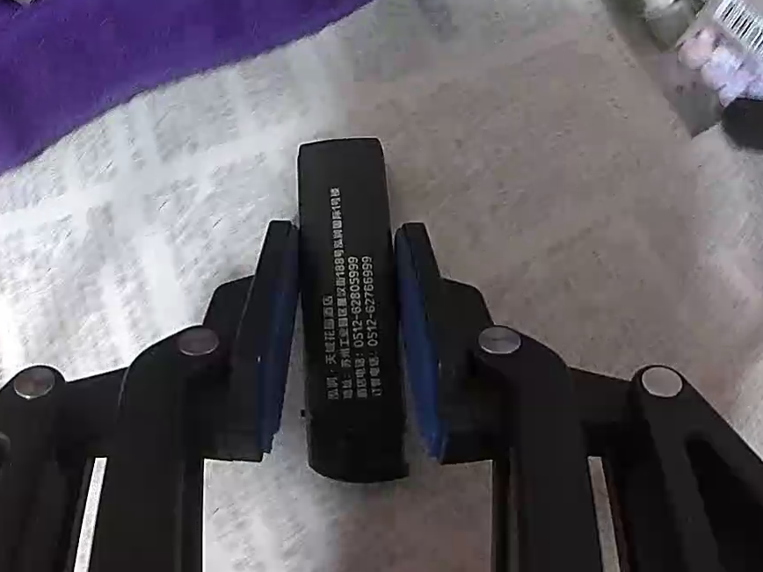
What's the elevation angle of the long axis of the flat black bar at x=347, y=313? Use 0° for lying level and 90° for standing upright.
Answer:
0°
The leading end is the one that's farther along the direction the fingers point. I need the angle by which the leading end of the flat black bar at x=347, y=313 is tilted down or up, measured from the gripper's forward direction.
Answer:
up by 47°
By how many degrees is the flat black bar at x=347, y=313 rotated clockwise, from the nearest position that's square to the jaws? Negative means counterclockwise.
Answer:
-4
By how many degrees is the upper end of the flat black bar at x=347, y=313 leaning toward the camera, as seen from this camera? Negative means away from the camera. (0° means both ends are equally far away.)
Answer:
-6
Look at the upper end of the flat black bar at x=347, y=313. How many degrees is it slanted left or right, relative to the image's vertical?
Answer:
left by 3°
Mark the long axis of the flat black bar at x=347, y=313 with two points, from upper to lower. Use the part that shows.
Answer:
x=338, y=139 and x=357, y=484
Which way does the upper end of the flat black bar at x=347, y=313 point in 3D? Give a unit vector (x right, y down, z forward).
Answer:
(-0.07, -0.99, 0.14)
